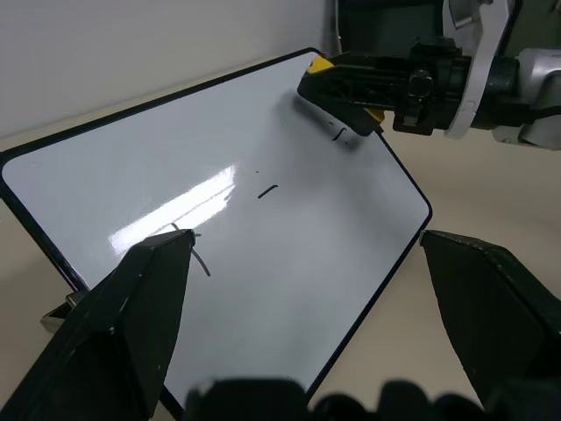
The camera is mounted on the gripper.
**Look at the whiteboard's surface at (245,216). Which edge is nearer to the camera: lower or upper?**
lower

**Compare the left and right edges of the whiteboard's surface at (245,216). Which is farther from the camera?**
right

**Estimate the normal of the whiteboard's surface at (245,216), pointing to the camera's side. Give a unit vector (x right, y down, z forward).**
x=0.51, y=-0.34, z=-0.79

